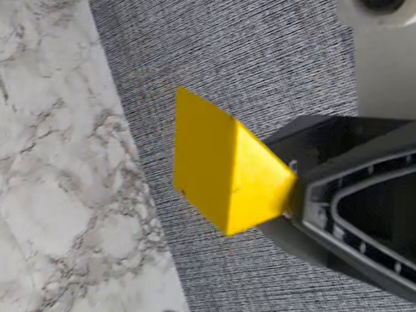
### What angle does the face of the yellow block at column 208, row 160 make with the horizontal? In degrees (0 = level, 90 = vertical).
58 deg

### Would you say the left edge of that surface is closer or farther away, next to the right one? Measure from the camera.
farther away

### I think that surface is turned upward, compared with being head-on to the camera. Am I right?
no

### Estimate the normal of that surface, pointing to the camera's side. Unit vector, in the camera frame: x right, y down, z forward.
x=-0.71, y=0.25, z=-0.66

